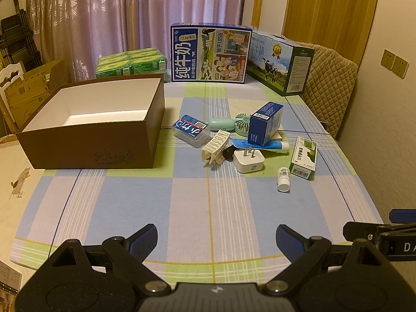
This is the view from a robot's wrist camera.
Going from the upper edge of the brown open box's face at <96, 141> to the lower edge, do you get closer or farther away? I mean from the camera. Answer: Farther away.
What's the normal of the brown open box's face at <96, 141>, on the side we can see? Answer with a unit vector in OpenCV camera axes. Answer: (0.05, 0.68, -0.73)
